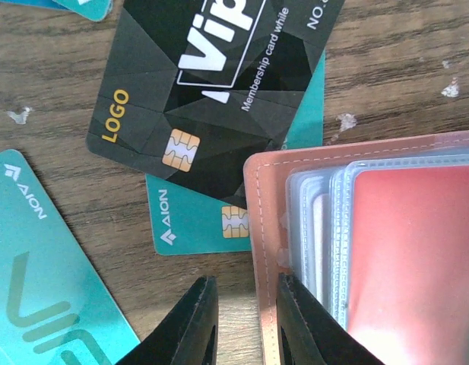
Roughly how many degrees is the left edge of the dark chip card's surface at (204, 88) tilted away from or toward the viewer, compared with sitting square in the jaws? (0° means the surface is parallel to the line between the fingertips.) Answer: 3° toward
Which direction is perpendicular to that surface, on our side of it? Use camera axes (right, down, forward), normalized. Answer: (0.02, 0.25, -0.97)
